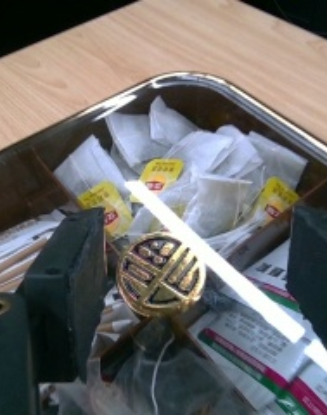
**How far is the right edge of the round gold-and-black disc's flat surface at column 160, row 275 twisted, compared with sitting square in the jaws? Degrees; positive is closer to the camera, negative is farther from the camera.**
3

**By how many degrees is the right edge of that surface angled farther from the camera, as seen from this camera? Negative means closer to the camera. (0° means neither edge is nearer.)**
-4

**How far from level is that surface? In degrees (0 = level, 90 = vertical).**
3°

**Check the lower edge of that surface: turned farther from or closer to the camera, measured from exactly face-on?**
closer

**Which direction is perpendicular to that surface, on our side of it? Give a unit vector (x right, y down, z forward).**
x=-0.05, y=-0.57, z=-0.82

